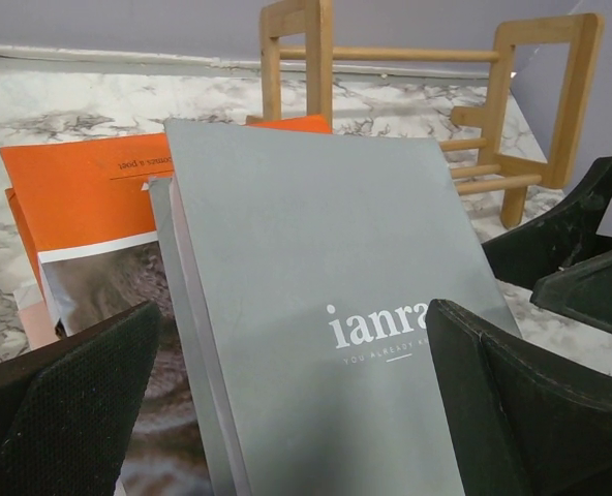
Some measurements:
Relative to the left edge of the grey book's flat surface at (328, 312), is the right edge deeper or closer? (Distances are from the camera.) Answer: Deeper.
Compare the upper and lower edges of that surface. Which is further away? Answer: The upper edge.
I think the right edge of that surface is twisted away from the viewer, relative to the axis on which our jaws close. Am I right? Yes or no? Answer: Yes.
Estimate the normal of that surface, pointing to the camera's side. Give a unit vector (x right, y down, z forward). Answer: x=0.47, y=-0.43, z=-0.77
